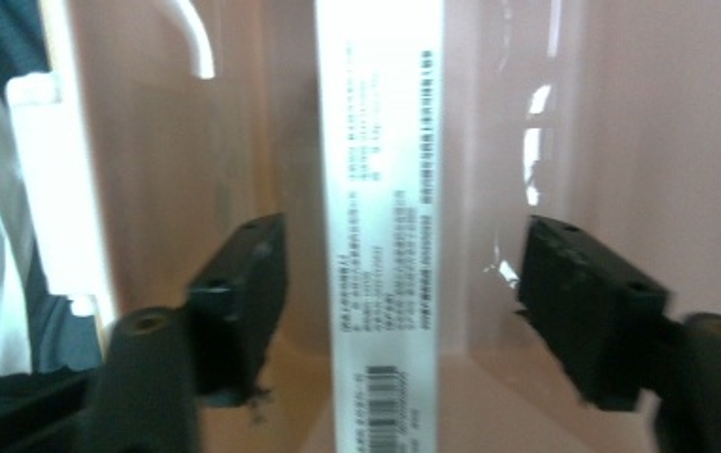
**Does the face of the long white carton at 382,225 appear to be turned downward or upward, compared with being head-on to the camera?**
down

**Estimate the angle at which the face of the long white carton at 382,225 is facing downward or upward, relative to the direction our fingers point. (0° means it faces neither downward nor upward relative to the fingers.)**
up by 5°

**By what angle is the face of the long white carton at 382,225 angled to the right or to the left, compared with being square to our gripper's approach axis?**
right by 1°

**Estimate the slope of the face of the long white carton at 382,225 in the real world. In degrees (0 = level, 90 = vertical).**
1°

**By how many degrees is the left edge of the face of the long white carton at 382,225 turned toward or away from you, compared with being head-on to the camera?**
toward by 4°

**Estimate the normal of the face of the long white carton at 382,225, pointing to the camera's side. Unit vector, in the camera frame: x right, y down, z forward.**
[0.02, 0.22, -0.98]

